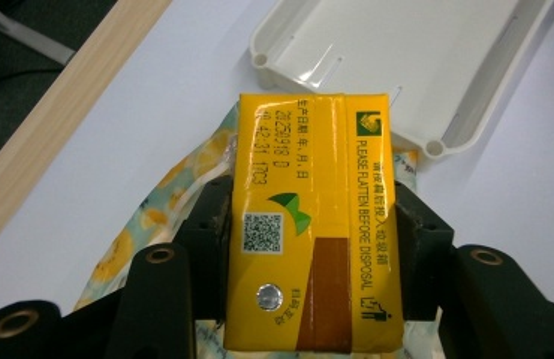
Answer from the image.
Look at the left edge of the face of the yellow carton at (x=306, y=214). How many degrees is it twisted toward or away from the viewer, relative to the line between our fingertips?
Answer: away by 2°
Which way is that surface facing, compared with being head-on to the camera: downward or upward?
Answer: up
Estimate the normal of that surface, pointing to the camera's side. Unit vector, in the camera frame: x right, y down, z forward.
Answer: (-0.02, -0.28, -0.96)
